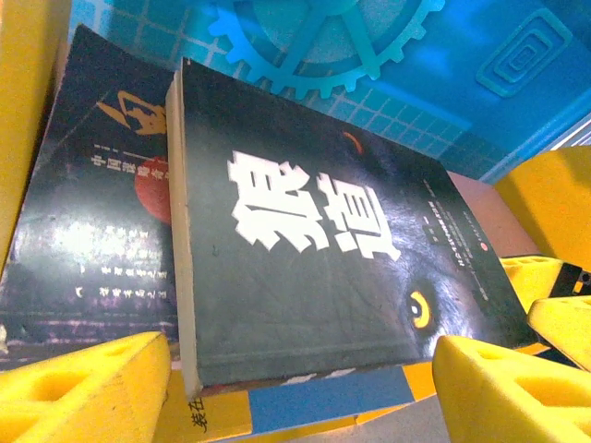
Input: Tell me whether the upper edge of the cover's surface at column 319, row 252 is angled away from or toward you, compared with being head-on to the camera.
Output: away
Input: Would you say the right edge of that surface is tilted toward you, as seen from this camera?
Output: no
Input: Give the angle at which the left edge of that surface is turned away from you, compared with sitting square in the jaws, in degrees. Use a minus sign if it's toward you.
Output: -33
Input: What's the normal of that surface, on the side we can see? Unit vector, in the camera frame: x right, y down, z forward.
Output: x=0.53, y=-0.52, z=-0.67
